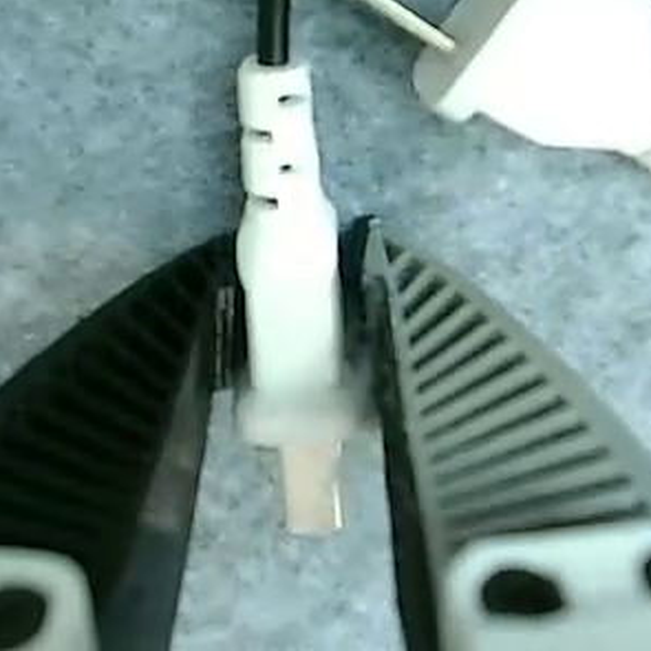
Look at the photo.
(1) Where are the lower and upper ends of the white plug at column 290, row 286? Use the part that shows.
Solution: column 310, row 534 and column 272, row 58
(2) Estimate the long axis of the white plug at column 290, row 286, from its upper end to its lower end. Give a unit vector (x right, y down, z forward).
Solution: (0.07, 0.93, 0.37)
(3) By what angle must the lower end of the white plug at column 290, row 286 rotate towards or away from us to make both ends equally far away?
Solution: turn it towards us by 21°
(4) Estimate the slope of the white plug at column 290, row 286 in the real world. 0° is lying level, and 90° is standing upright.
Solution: 12°
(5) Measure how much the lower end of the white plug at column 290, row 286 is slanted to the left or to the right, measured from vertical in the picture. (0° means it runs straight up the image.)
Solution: to the right by 4°
